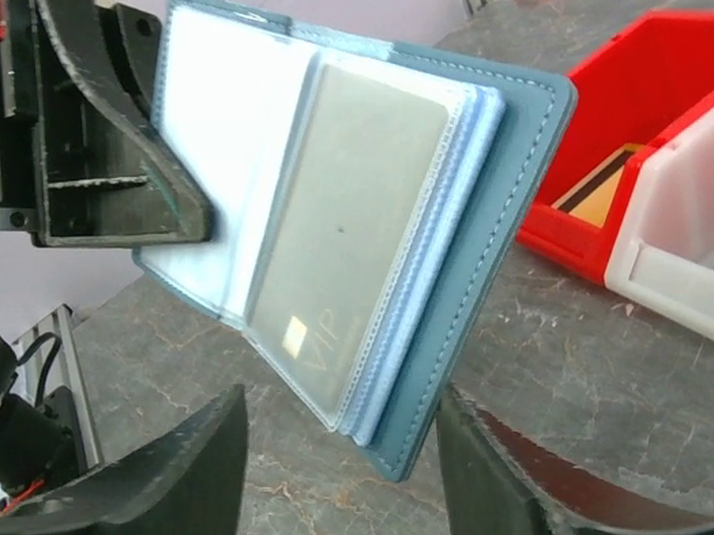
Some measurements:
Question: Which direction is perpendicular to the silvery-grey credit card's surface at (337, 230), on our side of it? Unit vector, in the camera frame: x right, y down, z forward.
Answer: x=-0.74, y=-0.02, z=-0.67

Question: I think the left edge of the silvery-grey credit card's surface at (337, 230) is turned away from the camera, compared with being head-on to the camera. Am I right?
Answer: Yep

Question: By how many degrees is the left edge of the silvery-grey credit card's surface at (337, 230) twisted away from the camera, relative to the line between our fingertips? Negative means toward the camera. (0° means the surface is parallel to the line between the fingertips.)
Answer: 48

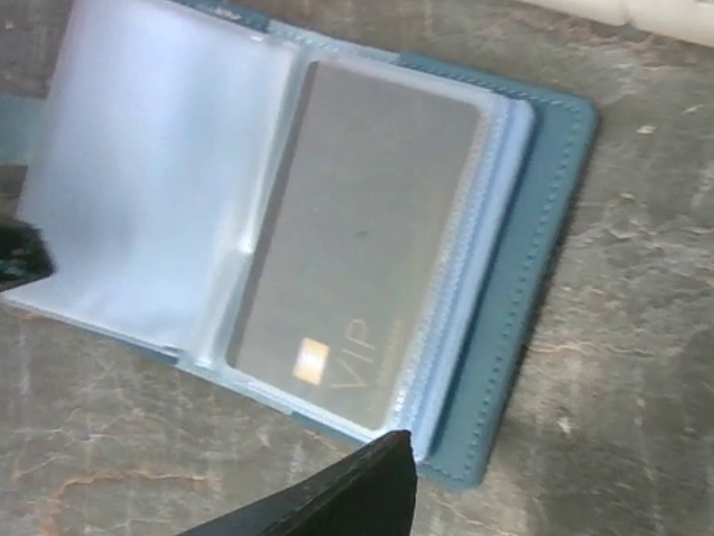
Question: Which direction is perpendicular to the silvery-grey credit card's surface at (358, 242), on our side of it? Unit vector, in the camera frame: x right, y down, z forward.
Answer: x=-0.58, y=-0.12, z=-0.81

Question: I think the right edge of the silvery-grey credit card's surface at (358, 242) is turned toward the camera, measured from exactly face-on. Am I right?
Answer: Yep

